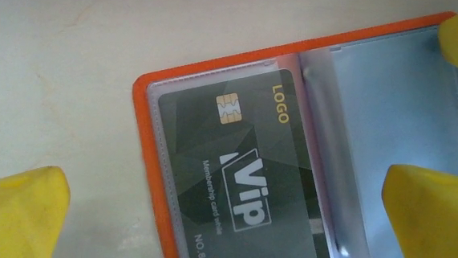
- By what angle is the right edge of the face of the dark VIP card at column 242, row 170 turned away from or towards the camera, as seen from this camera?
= 7° away
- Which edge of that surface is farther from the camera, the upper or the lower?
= lower
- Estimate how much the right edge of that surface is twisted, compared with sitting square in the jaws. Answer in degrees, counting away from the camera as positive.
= 4
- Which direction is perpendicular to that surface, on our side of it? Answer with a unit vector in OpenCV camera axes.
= [0.08, 0.10, -0.99]
